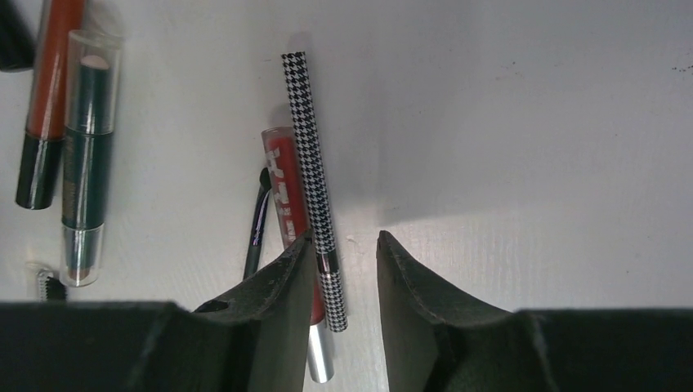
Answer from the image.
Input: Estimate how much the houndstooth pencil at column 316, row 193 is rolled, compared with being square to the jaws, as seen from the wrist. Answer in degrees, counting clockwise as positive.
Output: -8
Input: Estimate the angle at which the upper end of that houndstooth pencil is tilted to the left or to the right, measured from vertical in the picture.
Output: to the left by 9 degrees
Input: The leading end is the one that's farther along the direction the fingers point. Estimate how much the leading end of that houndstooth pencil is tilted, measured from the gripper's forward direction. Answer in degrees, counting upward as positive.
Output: 59
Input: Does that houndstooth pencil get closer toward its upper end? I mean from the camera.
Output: yep
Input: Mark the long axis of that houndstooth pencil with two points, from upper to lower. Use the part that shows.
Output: column 293, row 52 and column 339, row 331
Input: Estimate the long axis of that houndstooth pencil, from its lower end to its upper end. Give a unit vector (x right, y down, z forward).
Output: [-0.12, -0.93, -0.35]
